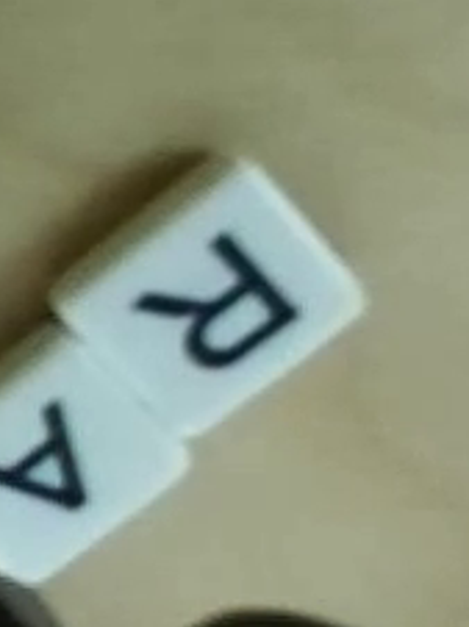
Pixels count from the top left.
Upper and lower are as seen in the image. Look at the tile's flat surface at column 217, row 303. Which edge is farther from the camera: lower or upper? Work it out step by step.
Normal (right, down, forward): (0.37, 0.43, -0.82)
Result: The lower edge
